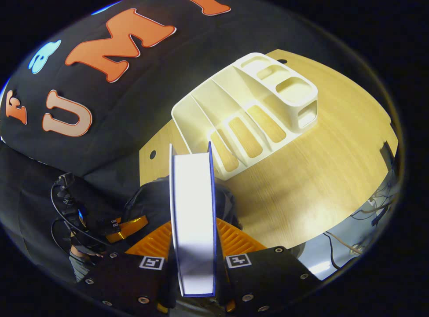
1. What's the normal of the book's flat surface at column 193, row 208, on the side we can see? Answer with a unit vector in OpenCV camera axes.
[0.11, -0.27, -0.96]
